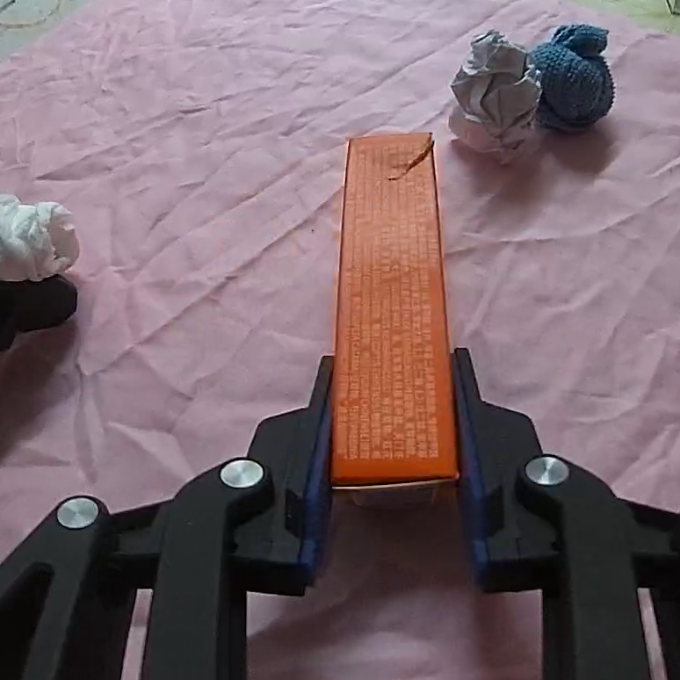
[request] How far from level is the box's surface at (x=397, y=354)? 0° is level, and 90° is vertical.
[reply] 1 degree
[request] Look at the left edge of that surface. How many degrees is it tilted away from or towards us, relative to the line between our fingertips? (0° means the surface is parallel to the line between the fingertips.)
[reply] away by 3 degrees
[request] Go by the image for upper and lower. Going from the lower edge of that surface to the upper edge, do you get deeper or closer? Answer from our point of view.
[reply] deeper
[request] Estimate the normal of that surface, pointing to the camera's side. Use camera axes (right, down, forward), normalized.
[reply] [-0.13, -0.46, -0.88]
